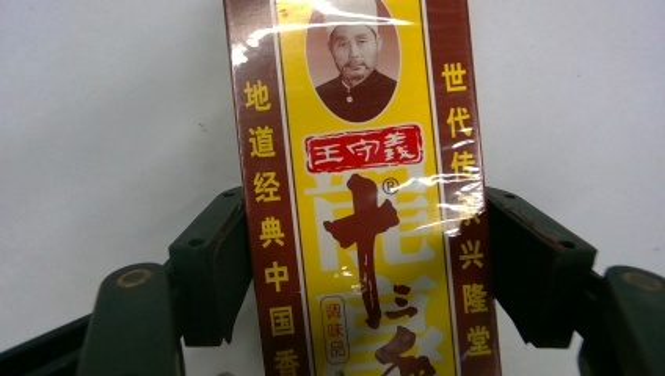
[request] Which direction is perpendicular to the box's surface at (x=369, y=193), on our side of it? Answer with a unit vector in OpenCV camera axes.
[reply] x=0.02, y=0.03, z=-1.00
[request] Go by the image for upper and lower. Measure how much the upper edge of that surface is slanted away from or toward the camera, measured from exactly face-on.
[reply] 3 degrees toward.
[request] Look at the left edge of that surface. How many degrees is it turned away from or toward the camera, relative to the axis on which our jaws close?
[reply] 1 degree toward.
